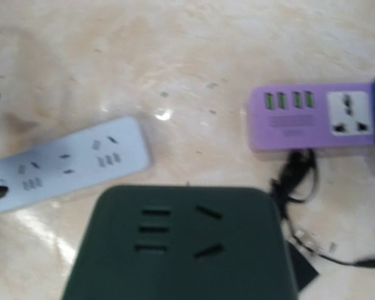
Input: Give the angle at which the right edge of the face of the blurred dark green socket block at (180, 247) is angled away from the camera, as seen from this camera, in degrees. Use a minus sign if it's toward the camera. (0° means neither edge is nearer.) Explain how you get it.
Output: Normal (right, down, forward): x=0.00, y=-0.86, z=-0.51
Result: 0
